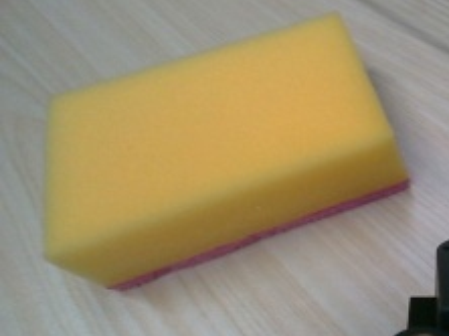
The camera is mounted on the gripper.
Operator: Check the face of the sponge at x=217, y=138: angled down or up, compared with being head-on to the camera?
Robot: Up.
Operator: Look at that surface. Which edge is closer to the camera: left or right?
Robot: Right.
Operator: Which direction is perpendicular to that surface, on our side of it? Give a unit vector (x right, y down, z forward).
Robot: [-0.42, -0.57, -0.71]
